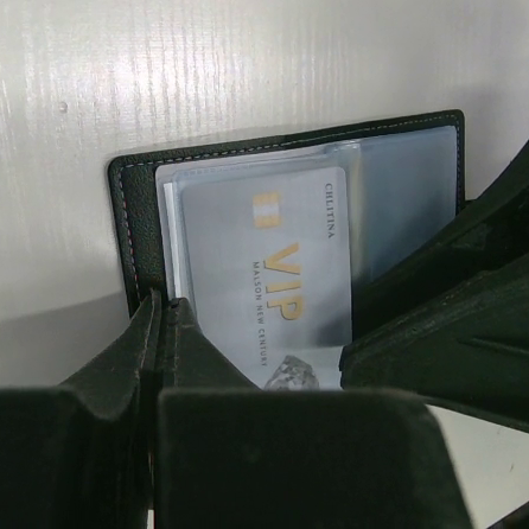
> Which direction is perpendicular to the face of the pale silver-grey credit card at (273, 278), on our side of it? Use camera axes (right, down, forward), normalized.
[0.38, 0.17, -0.91]
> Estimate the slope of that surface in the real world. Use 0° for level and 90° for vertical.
12 degrees.
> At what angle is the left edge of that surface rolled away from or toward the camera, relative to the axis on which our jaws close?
Toward by 14 degrees.
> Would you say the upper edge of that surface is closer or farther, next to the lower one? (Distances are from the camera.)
Closer.
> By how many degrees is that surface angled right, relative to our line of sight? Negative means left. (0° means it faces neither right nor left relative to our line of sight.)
24
